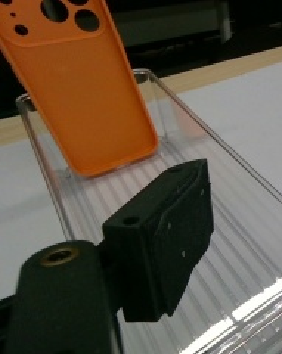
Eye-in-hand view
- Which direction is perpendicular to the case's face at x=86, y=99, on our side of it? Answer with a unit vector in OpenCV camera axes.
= (0.22, 0.27, -0.94)
